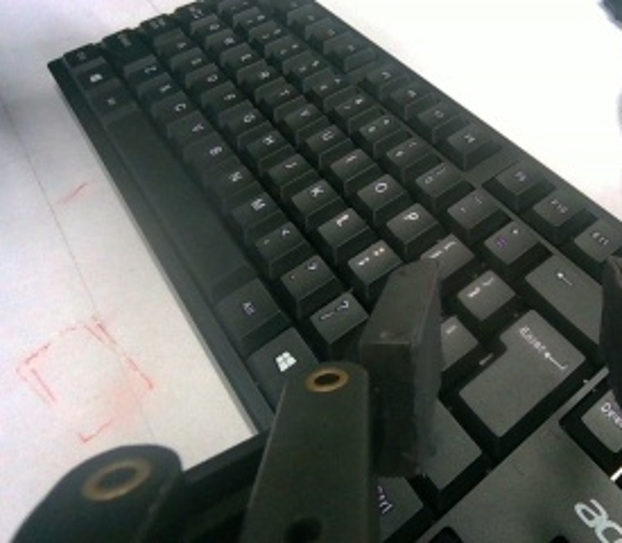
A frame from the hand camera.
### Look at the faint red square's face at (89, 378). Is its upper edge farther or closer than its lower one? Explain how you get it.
Normal (right, down, forward): x=-0.29, y=-0.57, z=-0.77
Result: farther

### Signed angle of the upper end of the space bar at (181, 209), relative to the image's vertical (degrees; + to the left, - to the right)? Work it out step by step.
Ends: upper (119, 116); lower (236, 290)
Result: 34

